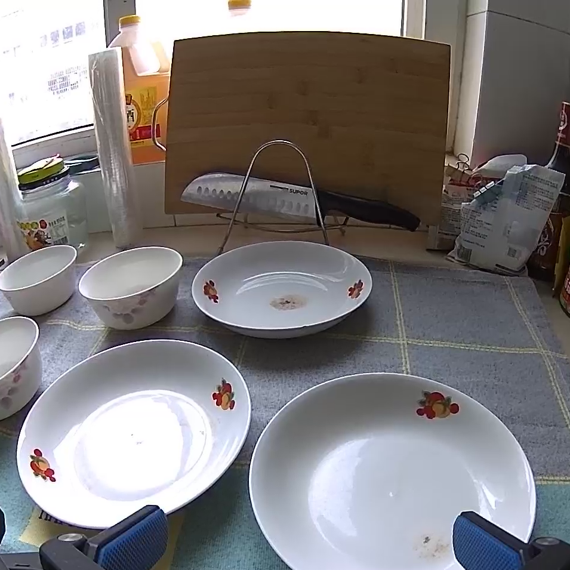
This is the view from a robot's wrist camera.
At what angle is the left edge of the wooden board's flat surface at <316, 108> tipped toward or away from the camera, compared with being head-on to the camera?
away by 4 degrees

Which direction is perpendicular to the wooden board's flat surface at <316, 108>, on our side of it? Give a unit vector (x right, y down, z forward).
x=-0.13, y=0.18, z=-0.97

